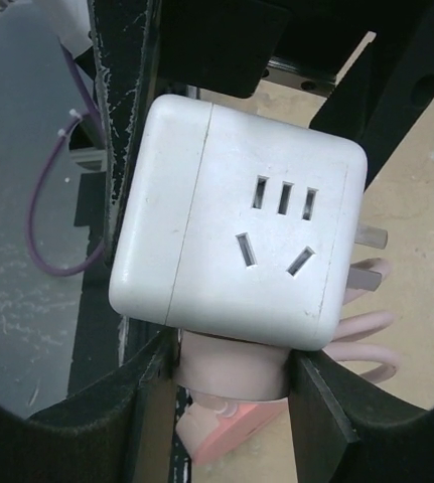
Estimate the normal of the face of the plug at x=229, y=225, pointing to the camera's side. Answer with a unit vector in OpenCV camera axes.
x=0.10, y=-0.06, z=-0.99
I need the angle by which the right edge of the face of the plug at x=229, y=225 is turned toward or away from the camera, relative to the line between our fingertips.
away by 8°
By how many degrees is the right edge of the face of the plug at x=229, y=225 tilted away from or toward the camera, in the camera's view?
away by 7°
